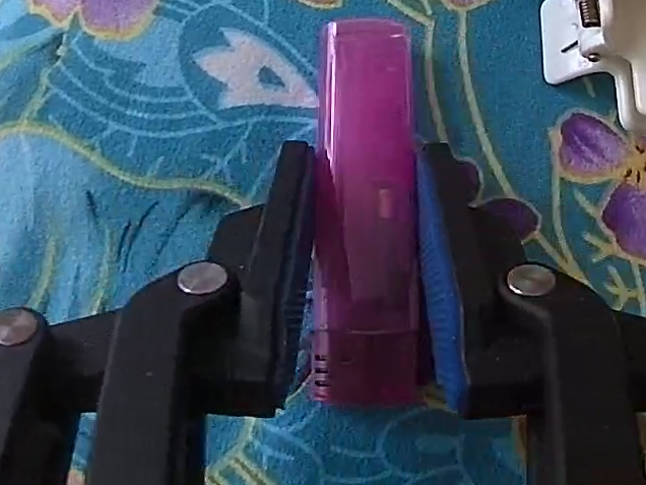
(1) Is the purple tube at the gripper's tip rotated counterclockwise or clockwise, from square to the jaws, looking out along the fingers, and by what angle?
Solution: 0°.
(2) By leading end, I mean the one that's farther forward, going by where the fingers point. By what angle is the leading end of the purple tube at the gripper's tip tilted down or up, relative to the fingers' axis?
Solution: 47° up.
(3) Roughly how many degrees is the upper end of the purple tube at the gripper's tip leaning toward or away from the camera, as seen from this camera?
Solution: 9° away from the camera.
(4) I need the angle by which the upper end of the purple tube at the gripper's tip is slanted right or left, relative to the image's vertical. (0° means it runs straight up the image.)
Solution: 0°.
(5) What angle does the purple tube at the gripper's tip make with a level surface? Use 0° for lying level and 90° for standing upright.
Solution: 1°.
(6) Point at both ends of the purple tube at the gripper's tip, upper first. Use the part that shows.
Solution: (365, 18) and (364, 408)
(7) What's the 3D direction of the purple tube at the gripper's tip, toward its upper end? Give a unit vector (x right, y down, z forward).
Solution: [0.02, -1.00, 0.09]
